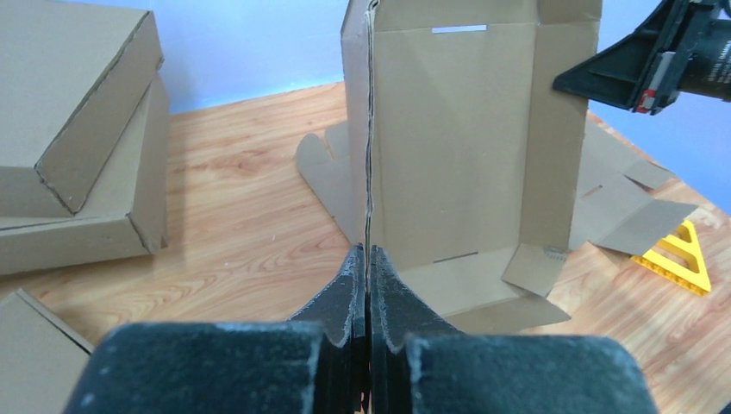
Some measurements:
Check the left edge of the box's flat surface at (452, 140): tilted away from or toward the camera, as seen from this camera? Toward.
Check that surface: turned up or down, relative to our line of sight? Down.
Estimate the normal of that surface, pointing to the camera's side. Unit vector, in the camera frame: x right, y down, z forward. (0.24, 0.37, -0.90)
